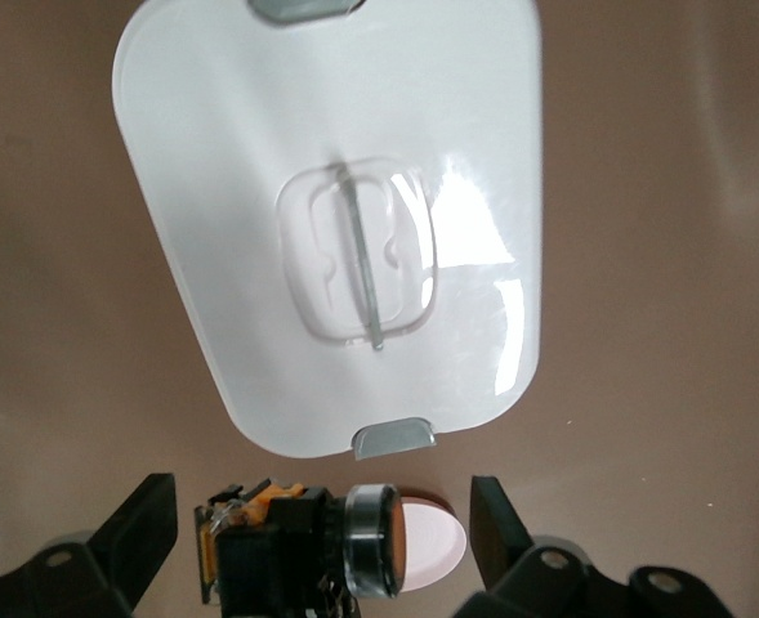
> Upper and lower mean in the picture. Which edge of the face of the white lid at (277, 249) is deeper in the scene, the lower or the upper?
the lower edge
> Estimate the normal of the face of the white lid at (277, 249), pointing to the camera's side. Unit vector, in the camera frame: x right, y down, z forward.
(0.12, 0.46, -0.88)
